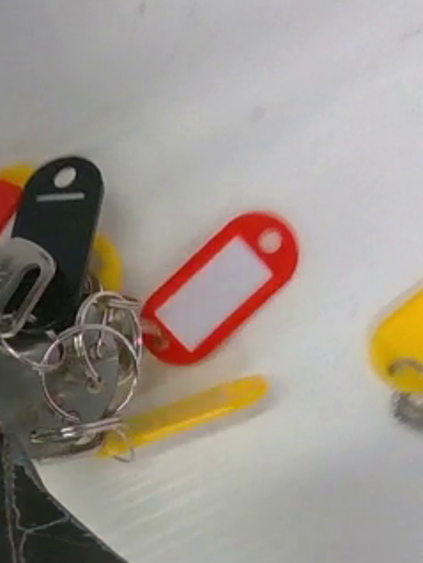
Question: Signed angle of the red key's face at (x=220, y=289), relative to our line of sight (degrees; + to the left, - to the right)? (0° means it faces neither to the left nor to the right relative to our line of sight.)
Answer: -8

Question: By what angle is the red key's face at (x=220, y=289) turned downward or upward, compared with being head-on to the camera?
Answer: 7 degrees up

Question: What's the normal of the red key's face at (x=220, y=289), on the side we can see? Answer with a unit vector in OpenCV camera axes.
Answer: (0.13, -0.13, -0.98)

